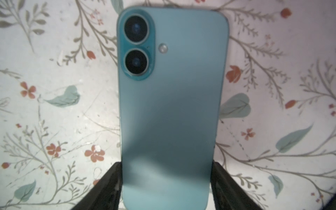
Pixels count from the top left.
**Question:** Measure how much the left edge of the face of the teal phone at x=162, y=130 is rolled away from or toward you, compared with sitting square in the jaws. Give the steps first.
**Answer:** Normal (right, down, forward): x=-0.03, y=0.24, z=-0.97
Line between the fingertips: x=1.00, y=0.00, z=0.02
Result: 3 degrees away

